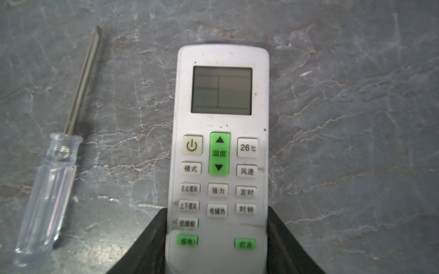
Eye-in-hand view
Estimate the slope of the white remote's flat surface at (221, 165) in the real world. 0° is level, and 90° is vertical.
1°

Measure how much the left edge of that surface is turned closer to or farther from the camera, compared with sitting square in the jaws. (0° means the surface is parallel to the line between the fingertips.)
1° farther

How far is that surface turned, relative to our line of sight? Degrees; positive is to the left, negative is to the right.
-2

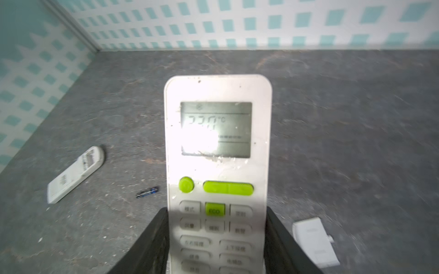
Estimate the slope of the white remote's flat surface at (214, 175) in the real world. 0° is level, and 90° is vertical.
33°

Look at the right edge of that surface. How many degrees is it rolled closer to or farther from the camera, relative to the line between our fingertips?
8° closer

